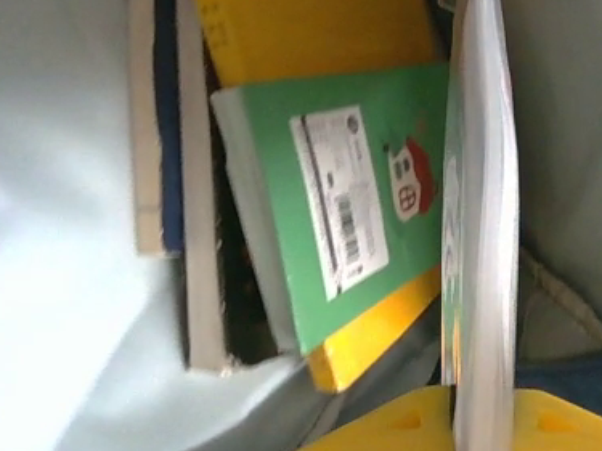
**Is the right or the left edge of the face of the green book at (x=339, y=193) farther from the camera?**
the right edge

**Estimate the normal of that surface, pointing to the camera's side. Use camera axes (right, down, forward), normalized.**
x=0.71, y=0.01, z=-0.70

